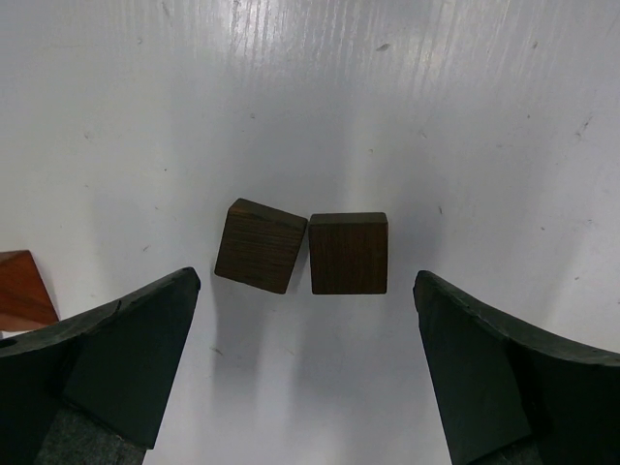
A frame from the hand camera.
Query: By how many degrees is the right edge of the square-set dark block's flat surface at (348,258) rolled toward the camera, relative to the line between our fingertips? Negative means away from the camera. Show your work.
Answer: Normal (right, down, forward): x=-0.07, y=0.32, z=-0.95
Line between the fingertips: x=1.00, y=0.00, z=-0.03
Result: 2
